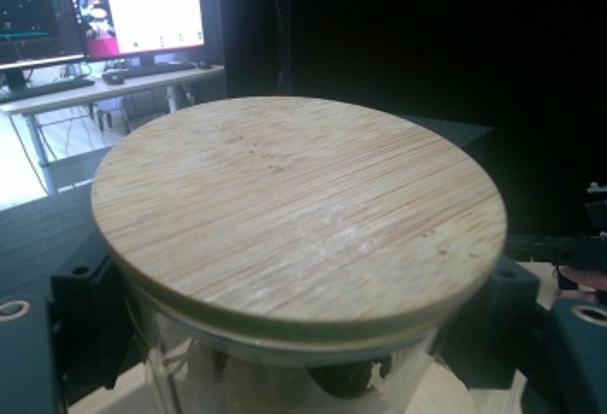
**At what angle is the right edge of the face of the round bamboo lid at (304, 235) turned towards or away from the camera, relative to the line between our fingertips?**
1° away

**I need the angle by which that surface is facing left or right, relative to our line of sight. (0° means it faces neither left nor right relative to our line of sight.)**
10° right

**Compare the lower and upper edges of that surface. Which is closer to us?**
lower

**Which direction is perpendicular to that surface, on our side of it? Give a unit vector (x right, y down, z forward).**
(0.11, -0.78, -0.61)

